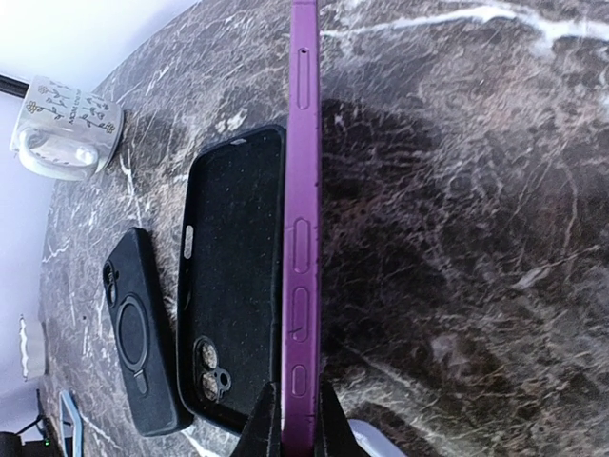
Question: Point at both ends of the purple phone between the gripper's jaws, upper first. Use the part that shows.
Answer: 305,0 and 297,456

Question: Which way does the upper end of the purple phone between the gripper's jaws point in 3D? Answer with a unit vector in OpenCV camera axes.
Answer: (0.02, -0.99, 0.14)

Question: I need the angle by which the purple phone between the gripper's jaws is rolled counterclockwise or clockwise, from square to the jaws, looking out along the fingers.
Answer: 2 degrees clockwise.

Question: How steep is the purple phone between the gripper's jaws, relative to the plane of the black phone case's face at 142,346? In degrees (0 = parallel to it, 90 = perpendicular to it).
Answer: 2 degrees.

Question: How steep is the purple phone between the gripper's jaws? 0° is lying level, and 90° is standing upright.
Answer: 2 degrees.

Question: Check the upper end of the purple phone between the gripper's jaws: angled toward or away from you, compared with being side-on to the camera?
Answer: Away from me.

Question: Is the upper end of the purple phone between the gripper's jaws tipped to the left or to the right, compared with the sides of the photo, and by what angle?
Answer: 1 degree to the right.

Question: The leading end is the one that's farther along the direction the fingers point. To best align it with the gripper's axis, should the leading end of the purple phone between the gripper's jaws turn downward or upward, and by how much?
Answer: Turn it 57 degrees downward.

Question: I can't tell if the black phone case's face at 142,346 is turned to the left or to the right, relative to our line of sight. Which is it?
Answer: To the left.

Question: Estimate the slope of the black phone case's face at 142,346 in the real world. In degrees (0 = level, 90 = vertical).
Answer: 1 degree.

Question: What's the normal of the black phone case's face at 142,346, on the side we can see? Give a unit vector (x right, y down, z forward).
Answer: (-0.57, -0.16, -0.80)

